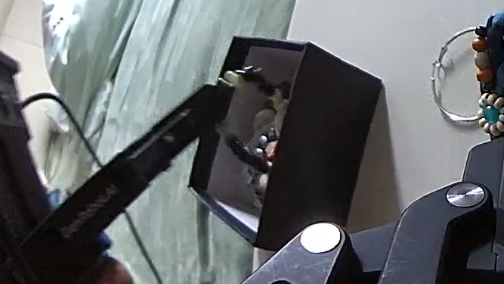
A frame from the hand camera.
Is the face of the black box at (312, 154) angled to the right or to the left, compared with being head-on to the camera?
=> right
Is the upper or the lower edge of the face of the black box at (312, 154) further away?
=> lower
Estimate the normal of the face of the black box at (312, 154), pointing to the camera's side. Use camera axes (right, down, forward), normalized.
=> (0.46, 0.19, -0.87)
